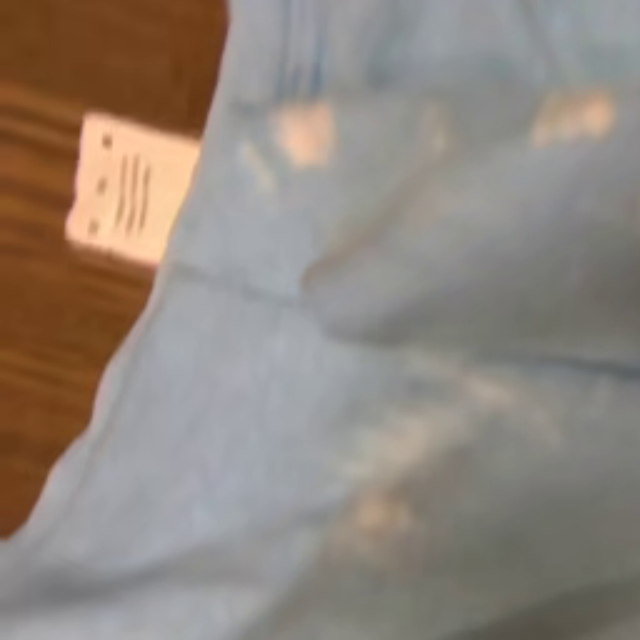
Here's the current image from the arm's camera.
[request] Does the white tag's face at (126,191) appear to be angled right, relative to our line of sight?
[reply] No
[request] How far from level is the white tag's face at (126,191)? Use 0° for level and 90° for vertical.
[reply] 2°
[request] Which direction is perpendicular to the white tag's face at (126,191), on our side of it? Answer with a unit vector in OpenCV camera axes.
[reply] (-0.54, 0.03, -0.84)
